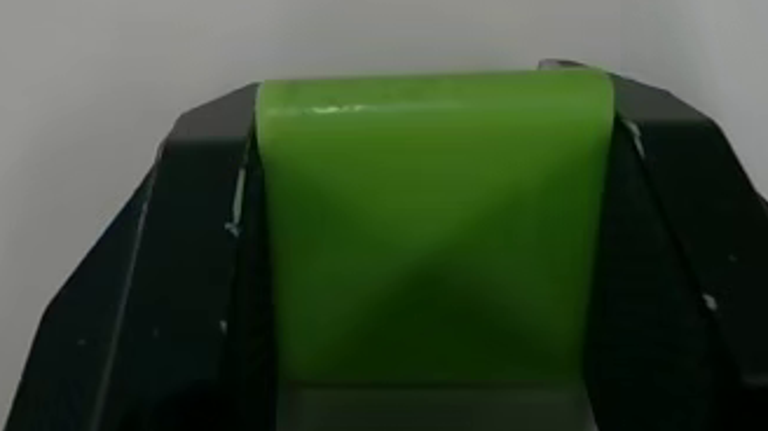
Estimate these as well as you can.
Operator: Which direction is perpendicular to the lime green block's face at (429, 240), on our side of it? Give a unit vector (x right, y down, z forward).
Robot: (0.02, 0.51, -0.86)
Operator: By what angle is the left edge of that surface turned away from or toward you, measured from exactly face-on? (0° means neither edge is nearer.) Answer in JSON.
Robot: {"direction": "toward", "degrees": 4}
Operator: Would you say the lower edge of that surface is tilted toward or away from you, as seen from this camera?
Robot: Away.
